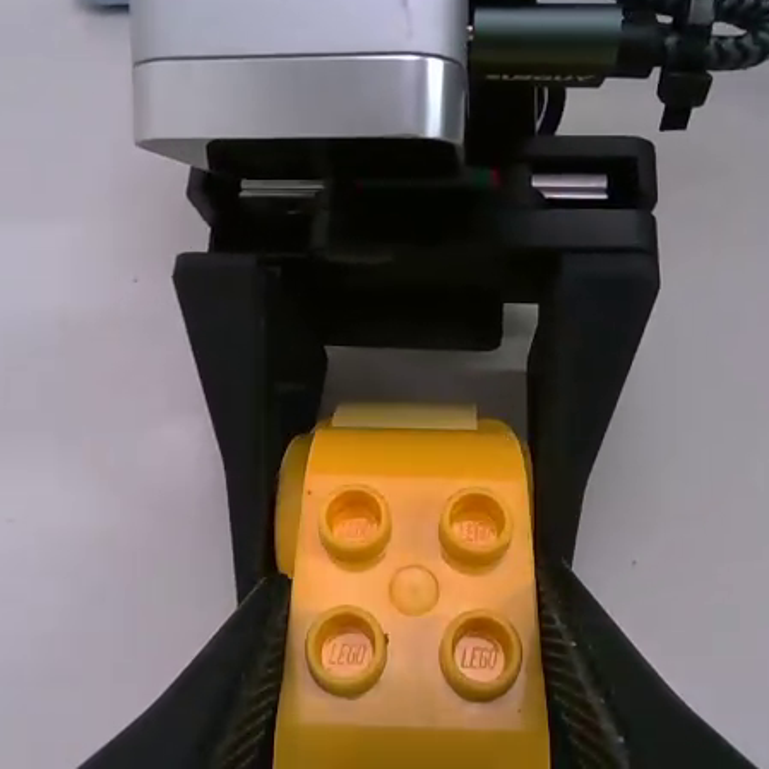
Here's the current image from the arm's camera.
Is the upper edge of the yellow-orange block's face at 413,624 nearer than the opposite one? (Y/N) N
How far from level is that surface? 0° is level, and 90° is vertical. 5°.
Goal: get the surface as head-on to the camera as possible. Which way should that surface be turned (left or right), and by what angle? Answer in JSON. {"turn": "right", "degrees": 2}
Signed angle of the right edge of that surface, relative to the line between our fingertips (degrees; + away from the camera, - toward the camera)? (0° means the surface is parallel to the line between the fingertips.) -2
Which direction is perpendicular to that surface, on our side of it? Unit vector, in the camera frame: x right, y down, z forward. [-0.06, -0.54, -0.84]
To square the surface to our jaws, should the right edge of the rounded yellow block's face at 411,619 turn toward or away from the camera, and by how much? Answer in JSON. {"turn": "away", "degrees": 2}
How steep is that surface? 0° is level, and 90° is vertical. 5°.
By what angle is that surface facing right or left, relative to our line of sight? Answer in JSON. {"direction": "left", "degrees": 1}
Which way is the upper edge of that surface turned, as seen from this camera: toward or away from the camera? Away.
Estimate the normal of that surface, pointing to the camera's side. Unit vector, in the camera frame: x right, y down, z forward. [-0.06, -0.54, -0.84]
